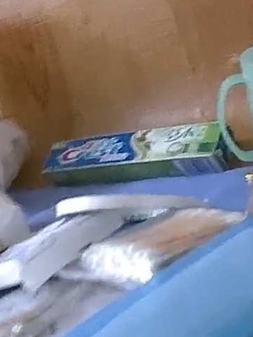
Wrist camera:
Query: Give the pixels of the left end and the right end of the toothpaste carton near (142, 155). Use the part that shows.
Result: (42, 169) and (243, 145)
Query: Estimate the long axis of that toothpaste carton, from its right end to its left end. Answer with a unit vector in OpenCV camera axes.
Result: [-0.83, 0.08, 0.55]
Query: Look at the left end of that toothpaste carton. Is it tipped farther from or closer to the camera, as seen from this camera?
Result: farther
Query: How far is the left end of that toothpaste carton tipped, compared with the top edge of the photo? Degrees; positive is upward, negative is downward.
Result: -7
